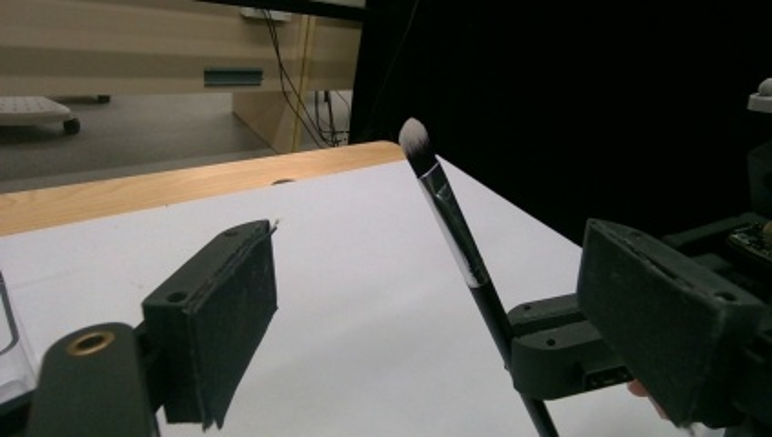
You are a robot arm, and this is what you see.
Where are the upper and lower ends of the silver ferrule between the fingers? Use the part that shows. (x=427, y=168) and (x=481, y=285)
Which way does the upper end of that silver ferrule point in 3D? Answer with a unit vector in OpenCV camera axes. x=-0.44, y=-0.81, z=-0.39
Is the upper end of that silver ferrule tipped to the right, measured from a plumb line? nope
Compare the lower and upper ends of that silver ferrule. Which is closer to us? upper
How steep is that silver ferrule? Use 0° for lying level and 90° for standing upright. 50°
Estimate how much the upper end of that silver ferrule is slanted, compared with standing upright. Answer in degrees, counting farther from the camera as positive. -8
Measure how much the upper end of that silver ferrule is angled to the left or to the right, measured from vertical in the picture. left by 25°
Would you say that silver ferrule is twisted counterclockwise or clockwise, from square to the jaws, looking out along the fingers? CCW
